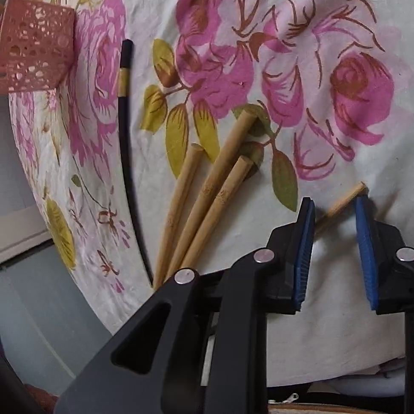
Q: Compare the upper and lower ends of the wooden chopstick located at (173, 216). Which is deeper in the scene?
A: lower
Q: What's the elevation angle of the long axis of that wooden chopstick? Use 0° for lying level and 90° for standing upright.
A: 2°
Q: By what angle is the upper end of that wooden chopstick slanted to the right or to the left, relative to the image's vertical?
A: 15° right
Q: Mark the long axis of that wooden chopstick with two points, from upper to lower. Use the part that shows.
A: (197, 144) and (158, 291)
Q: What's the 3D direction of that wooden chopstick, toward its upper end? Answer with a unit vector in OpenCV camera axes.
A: x=0.31, y=-0.77, z=-0.56
